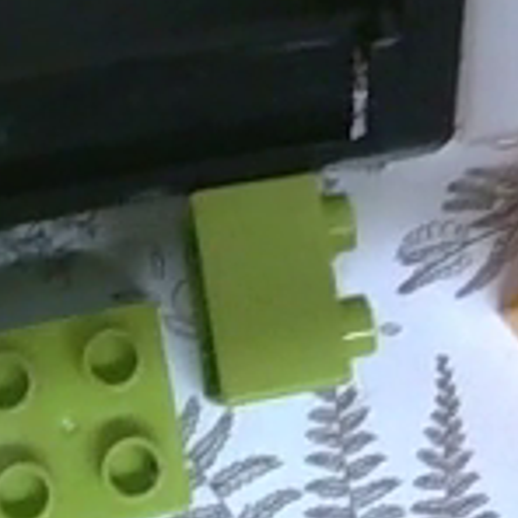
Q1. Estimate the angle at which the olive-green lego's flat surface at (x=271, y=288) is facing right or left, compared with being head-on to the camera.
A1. 8 degrees right

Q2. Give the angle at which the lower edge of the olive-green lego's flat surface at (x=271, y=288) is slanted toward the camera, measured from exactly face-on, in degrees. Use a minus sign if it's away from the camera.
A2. 5

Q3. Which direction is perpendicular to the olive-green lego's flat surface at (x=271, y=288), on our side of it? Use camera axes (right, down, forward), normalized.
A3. (0.14, -0.10, -0.99)

